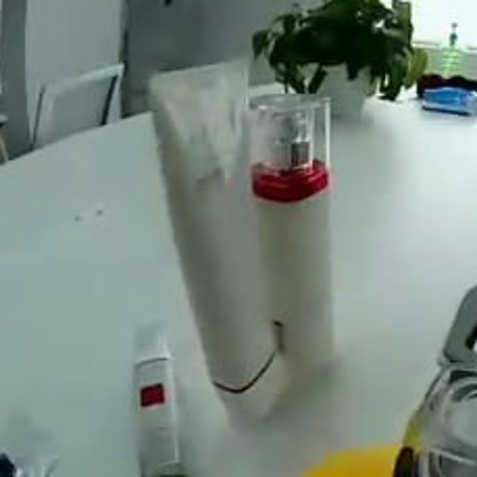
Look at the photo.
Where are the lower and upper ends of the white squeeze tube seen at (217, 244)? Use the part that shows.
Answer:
(259, 416) and (200, 68)
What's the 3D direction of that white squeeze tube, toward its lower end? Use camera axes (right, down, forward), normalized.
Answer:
[0.14, 0.90, 0.41]
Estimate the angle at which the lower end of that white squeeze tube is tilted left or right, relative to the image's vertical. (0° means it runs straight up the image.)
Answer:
10° right.
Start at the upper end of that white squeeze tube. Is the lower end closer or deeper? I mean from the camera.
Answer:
Deeper.
